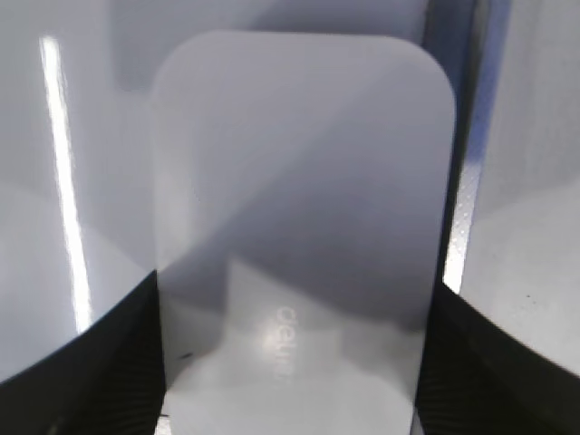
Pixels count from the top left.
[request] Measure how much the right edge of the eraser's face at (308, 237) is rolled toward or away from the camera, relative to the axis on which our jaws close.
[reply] toward the camera by 3 degrees
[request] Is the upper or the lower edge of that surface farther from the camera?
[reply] the lower edge
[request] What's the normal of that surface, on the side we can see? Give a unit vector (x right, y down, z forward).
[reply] [-0.02, 0.30, -0.95]
